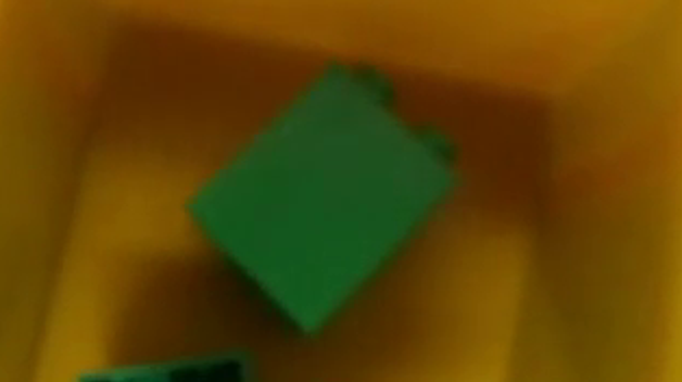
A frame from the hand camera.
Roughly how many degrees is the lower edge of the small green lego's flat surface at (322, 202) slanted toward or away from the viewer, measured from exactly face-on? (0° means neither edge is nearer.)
7° toward

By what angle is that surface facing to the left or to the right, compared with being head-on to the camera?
4° right

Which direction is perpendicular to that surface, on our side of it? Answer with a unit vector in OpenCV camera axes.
[0.09, -0.14, -0.99]

